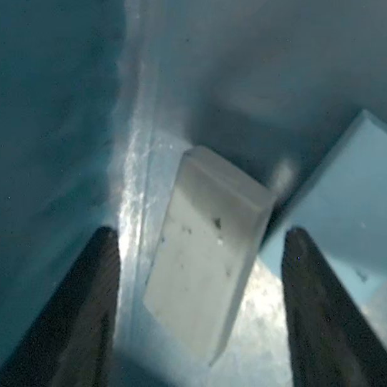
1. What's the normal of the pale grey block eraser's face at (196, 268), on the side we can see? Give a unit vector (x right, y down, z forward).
(-0.37, 0.45, -0.81)
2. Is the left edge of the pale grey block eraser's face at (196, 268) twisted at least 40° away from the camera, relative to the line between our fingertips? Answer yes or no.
No
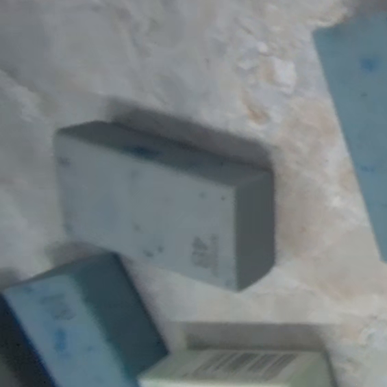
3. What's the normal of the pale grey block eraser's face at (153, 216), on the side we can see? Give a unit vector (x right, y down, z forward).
(-0.74, 0.36, -0.57)
